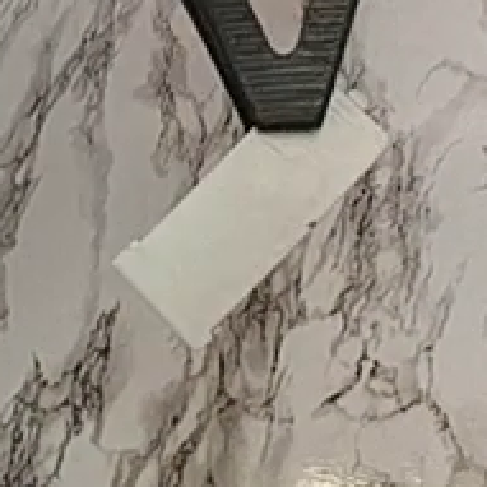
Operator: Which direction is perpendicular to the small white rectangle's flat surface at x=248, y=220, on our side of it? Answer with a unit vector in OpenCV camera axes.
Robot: (-0.01, -0.13, -0.99)
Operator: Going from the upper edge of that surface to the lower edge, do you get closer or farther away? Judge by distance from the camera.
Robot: Closer.
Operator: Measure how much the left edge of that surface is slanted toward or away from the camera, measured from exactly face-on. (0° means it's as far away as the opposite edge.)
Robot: 0 degrees.
